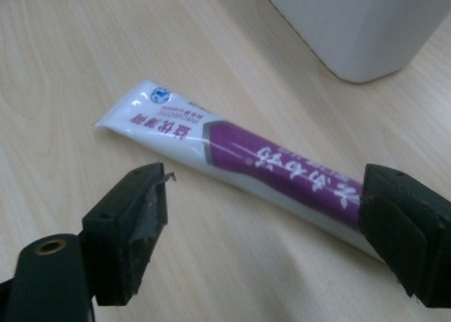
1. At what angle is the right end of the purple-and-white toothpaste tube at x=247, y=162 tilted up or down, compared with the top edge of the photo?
27° down
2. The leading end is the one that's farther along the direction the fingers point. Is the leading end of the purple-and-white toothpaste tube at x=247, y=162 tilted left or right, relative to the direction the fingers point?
Left
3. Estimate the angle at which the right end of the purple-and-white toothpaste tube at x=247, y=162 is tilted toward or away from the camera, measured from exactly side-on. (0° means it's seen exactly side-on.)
20° toward the camera
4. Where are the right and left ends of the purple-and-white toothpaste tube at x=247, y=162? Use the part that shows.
x=389, y=233 and x=110, y=94
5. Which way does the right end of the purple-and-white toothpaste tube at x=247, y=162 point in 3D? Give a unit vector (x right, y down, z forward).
[0.84, 0.43, -0.33]
